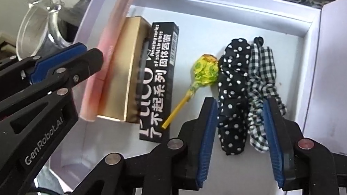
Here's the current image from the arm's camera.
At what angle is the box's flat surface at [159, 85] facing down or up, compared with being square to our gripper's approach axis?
up by 33 degrees
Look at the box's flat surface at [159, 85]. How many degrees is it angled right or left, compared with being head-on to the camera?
left by 26 degrees
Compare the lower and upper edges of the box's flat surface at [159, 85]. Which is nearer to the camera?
the lower edge
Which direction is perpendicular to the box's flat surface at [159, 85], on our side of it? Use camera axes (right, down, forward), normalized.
(-0.37, -0.09, -0.92)
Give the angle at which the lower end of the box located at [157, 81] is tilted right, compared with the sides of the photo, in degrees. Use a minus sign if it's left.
-8
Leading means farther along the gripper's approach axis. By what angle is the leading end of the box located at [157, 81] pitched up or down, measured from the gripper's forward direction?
up by 57 degrees
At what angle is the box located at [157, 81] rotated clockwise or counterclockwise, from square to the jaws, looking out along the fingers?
clockwise by 5 degrees
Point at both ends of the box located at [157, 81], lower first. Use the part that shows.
[151, 141] and [168, 21]
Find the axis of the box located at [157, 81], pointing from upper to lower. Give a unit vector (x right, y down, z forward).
(-0.13, 0.99, -0.05)
